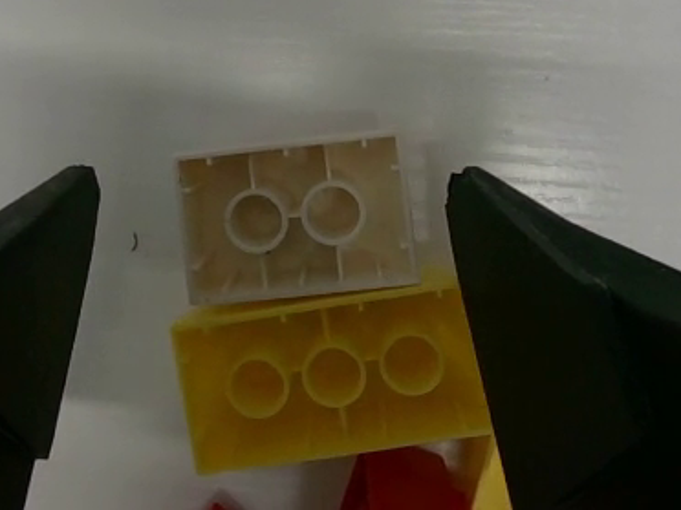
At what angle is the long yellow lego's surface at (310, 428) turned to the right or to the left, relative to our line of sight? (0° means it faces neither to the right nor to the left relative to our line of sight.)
Right by 2°.
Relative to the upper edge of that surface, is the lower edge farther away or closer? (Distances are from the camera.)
Farther away.
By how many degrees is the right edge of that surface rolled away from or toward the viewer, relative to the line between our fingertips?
Toward by 1°.
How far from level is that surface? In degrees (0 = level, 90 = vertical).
4°.
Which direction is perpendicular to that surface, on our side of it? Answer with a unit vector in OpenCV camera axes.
(0.07, 0.12, -0.99)
